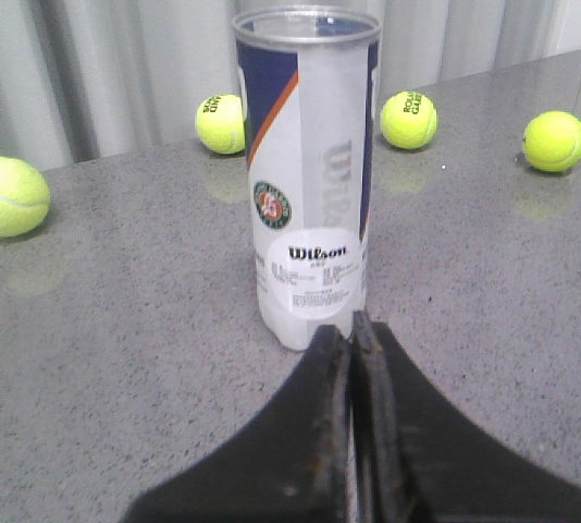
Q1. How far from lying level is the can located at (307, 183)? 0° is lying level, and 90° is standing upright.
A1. 88°

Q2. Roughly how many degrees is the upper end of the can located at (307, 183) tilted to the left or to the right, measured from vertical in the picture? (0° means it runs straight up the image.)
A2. 2° right

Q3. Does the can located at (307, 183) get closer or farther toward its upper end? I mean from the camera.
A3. closer

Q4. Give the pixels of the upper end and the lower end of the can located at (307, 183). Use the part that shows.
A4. (313, 5) and (302, 349)

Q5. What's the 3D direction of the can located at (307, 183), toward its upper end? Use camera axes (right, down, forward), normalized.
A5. [0.01, -0.80, -0.60]

